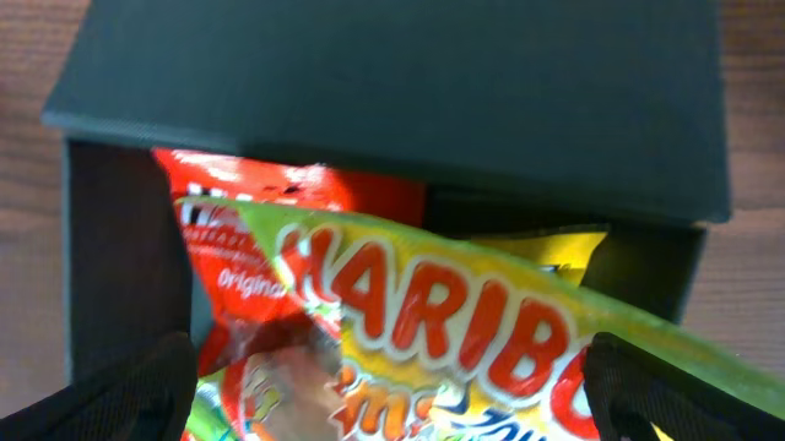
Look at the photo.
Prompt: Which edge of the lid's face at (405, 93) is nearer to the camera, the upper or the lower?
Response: the lower edge

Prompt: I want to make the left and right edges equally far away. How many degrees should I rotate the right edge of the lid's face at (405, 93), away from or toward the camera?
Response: turn it 3 degrees toward the camera

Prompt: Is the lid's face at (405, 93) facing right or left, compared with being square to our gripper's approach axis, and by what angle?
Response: 1 degree right

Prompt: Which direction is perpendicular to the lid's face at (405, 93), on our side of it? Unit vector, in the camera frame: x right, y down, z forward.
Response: (0.02, -0.20, -0.98)

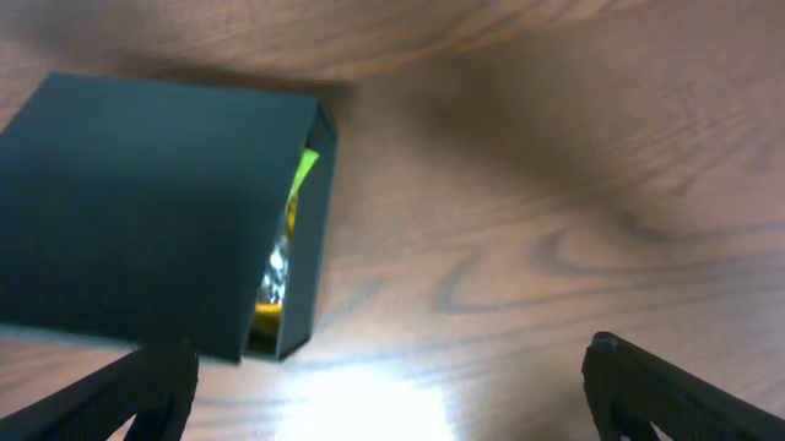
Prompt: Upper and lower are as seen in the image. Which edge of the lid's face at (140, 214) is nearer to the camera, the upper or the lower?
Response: the lower edge

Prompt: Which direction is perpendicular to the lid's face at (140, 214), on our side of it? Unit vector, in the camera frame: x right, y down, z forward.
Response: (-0.01, -0.48, -0.88)

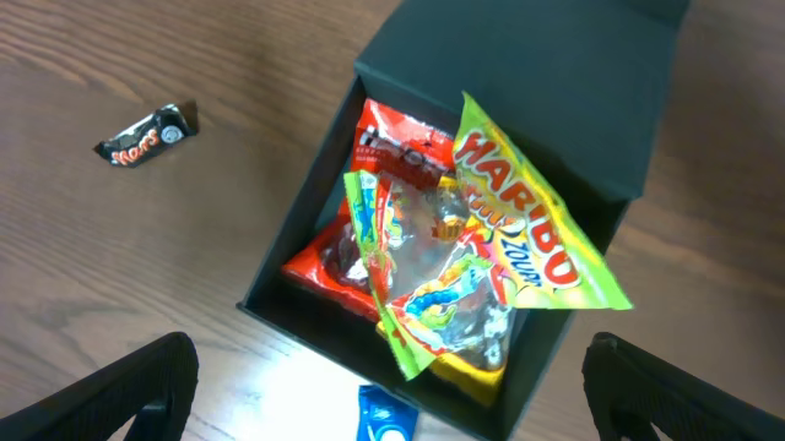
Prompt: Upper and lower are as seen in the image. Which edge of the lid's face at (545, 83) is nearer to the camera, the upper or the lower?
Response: the lower edge

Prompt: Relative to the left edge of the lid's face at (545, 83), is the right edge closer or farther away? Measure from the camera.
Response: farther away

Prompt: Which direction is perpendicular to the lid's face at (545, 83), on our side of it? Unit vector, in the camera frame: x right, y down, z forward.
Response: (0.09, -0.32, -0.94)

